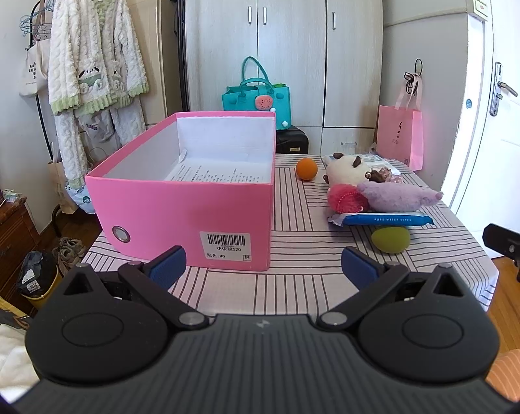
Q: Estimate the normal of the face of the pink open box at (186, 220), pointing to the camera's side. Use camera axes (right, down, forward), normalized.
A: [-0.07, 0.57, -0.82]
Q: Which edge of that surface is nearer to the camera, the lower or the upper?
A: Upper.
